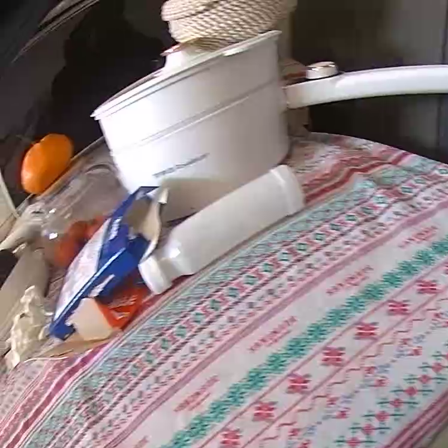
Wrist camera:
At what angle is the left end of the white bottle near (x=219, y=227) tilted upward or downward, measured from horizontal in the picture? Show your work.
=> Ends: left (x=145, y=281); right (x=299, y=182)
Result: Down by 33°
